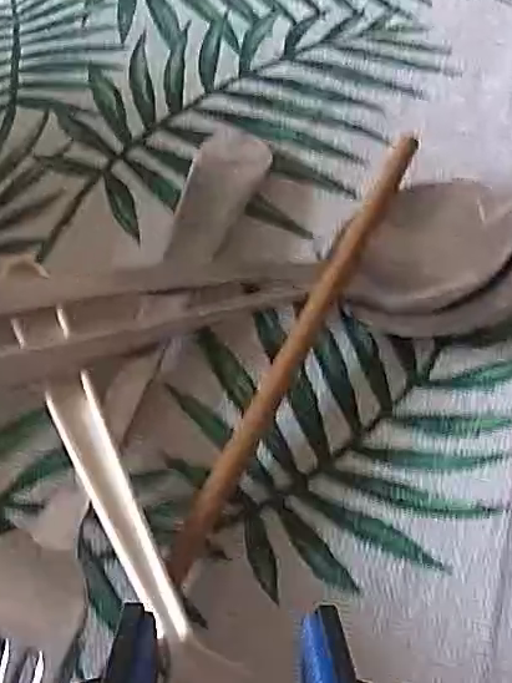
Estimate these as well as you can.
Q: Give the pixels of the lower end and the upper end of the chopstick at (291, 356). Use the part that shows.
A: (168, 578) and (413, 134)
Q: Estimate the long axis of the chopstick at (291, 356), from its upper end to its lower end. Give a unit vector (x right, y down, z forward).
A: x=-0.46, y=0.80, z=-0.38
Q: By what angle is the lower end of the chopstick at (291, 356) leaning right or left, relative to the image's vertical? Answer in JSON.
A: {"direction": "left", "degrees": 29}
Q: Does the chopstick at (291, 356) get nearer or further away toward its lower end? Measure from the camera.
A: Nearer
